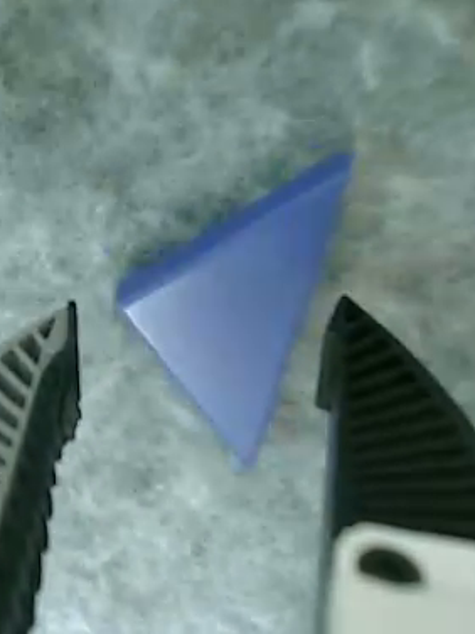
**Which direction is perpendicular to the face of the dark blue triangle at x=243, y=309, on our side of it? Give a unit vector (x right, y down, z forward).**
x=0.17, y=0.51, z=-0.84

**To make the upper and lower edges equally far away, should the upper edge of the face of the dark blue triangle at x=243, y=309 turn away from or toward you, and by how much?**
Turn it 31 degrees away from me

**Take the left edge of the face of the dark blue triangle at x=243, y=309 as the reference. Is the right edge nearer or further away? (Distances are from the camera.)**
Further away

